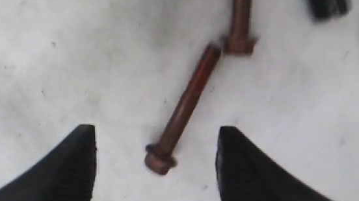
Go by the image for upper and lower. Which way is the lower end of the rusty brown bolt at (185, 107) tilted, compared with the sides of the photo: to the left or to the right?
Left.
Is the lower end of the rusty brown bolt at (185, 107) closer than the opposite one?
Nope.
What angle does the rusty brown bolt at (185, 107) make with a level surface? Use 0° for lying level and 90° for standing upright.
2°.
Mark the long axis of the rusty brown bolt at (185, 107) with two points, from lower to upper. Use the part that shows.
(153, 171) and (216, 45)
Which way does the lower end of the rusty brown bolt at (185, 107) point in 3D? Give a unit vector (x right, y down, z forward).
x=-0.44, y=0.88, z=0.16
